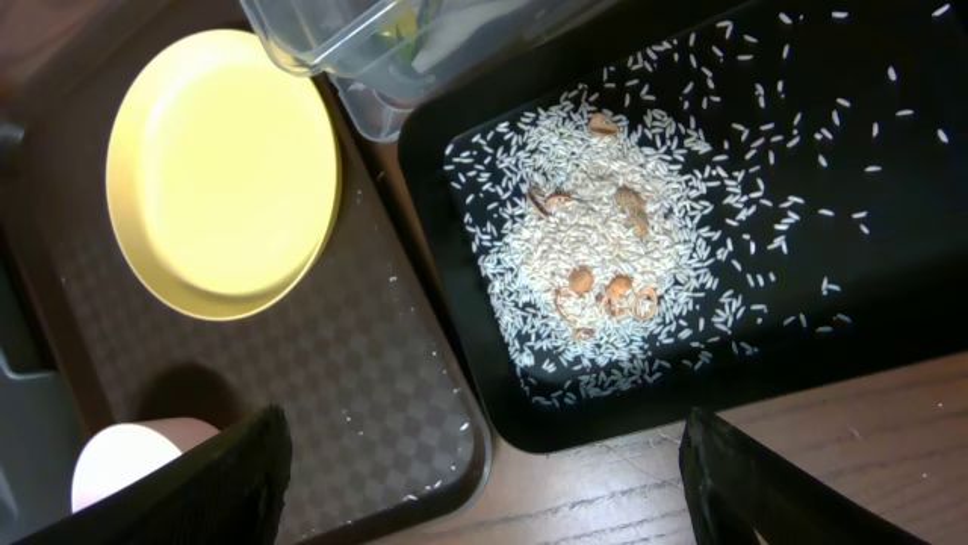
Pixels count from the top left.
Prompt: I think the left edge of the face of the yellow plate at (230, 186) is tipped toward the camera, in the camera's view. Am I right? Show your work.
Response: Normal (right, down, forward): [-0.27, 0.06, -0.96]
Result: No

